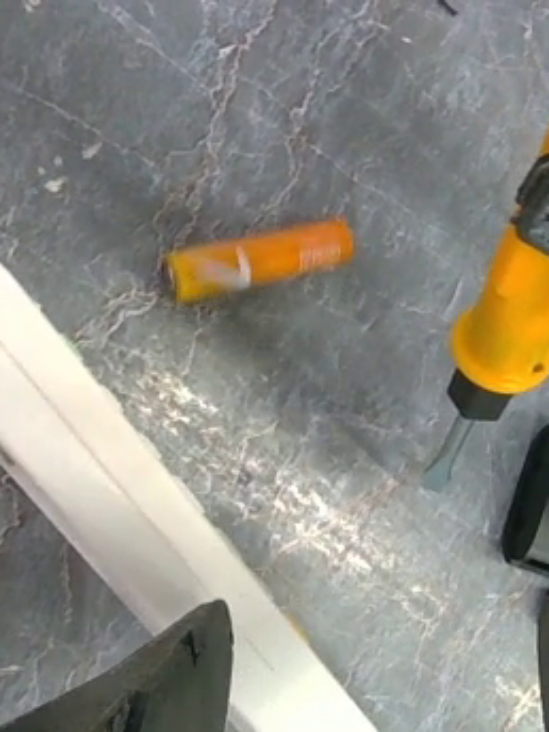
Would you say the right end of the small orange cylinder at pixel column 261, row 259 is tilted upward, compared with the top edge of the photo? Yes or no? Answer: yes
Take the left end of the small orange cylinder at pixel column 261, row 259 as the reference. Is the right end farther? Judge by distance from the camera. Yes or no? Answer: yes
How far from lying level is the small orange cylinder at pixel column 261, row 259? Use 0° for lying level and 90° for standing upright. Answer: 3 degrees
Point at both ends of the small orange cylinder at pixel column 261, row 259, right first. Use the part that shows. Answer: column 353, row 240 and column 168, row 279
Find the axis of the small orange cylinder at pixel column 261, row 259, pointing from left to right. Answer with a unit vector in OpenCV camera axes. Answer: (0.88, -0.25, 0.39)
